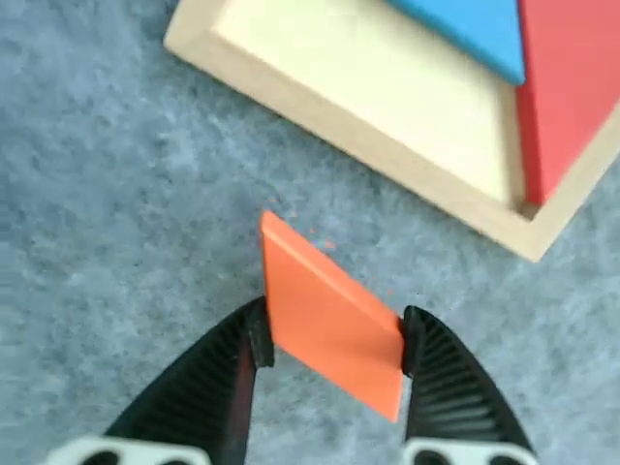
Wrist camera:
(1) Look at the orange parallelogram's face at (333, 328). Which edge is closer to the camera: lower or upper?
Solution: Upper
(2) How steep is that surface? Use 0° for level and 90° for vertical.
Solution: 14 degrees
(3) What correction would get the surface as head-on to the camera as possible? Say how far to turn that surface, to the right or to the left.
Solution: Turn it 4 degrees right
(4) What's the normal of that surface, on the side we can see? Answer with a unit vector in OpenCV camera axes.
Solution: [-0.10, 0.49, -0.87]
